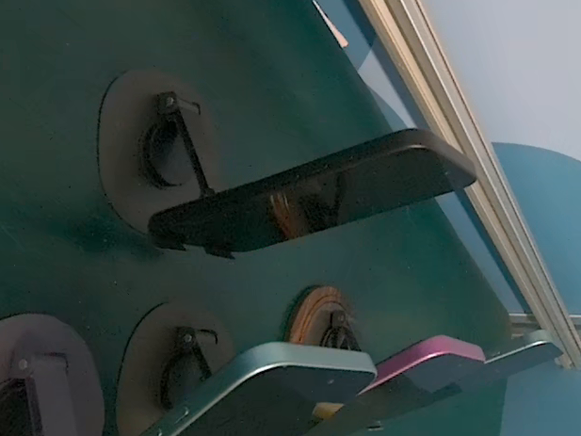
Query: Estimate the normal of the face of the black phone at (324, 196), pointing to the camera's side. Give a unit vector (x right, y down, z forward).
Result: (0.08, 0.95, -0.31)
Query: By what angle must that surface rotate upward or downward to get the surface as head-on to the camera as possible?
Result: turn it up by 70 degrees
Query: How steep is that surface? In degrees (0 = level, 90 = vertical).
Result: 77 degrees
